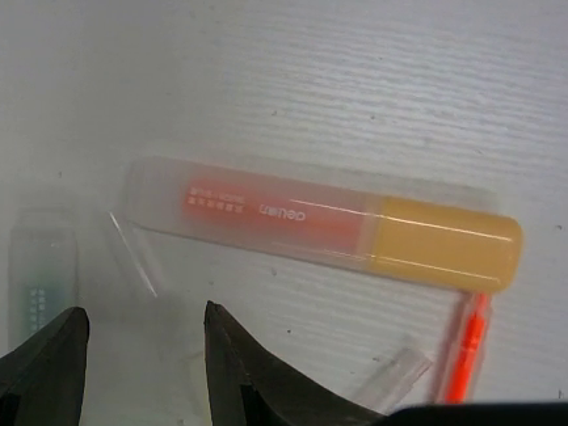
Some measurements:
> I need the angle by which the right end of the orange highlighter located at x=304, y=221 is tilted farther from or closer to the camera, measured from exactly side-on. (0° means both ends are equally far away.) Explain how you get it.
Ends: right x=518, y=263; left x=122, y=185
Axis, left to right (right, down, forward): x=0.98, y=0.20, z=-0.01
Result: 2 degrees farther
